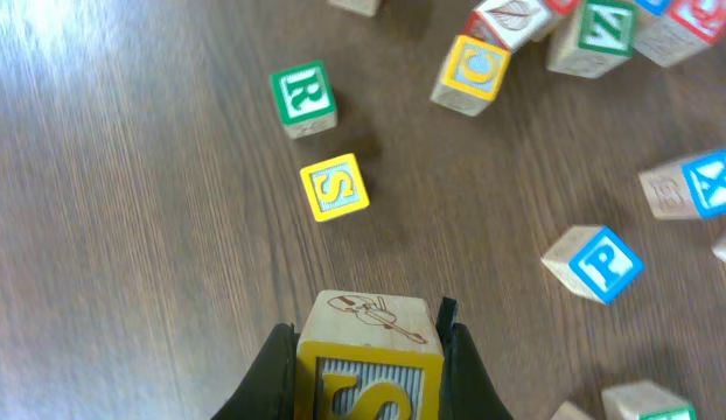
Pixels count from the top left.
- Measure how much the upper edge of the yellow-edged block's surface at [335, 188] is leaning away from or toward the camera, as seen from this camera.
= away by 6°
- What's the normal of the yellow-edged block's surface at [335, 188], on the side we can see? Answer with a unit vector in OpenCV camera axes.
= [0.04, -0.05, -1.00]
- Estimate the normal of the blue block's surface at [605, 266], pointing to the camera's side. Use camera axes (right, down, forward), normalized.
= [0.00, -0.04, -1.00]
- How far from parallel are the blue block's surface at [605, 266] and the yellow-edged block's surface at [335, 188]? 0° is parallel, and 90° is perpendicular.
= 3°
